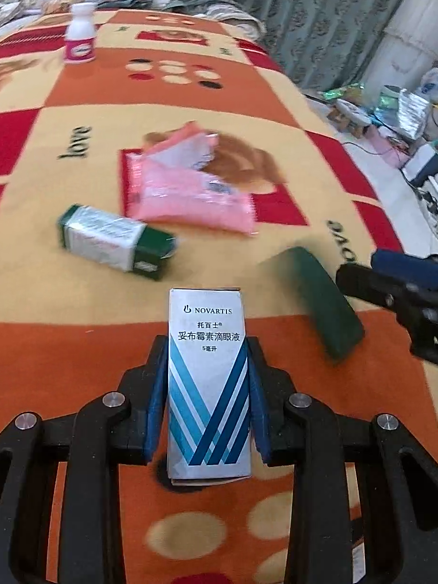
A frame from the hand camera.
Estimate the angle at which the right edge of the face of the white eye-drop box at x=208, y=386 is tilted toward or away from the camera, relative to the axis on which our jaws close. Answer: Away by 6°.
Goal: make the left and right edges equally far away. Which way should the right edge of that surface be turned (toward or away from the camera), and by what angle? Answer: Turn it toward the camera by 8°.
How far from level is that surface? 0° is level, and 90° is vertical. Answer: 7°.
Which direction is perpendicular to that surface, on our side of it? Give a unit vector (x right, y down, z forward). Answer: (0.16, -0.43, -0.89)
